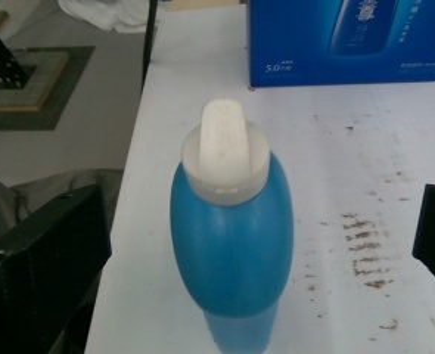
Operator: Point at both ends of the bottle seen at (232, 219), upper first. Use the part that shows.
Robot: (227, 99) and (238, 353)
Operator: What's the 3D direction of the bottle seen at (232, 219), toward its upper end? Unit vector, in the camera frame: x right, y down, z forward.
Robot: (-0.05, -0.96, -0.28)
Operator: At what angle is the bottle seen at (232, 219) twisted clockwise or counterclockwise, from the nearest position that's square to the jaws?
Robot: CCW by 3°
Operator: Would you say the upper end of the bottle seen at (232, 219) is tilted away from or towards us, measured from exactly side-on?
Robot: towards
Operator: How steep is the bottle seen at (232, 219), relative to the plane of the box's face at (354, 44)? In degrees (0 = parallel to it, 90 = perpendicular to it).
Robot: 38°
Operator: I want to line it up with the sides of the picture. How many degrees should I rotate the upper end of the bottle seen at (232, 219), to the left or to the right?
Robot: turn it right by 2°
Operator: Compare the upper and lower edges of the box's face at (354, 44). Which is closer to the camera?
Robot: upper
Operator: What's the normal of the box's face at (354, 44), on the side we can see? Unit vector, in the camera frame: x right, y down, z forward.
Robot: (-0.03, 0.81, -0.58)
